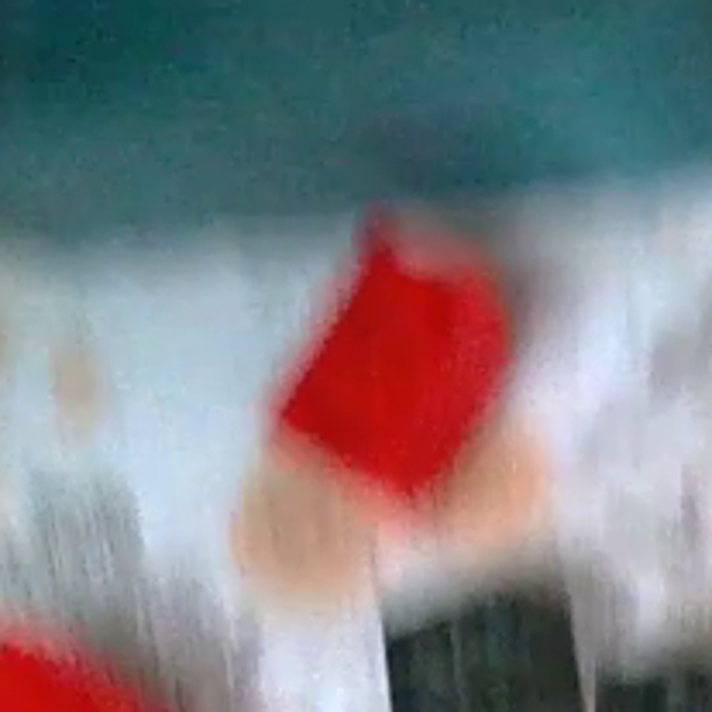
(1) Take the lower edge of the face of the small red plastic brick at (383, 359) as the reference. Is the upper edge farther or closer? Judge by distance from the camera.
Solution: Farther
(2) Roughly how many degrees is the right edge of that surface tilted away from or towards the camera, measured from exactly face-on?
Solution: 37° towards
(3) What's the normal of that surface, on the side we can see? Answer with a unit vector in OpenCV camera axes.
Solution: (-0.56, -0.39, -0.73)
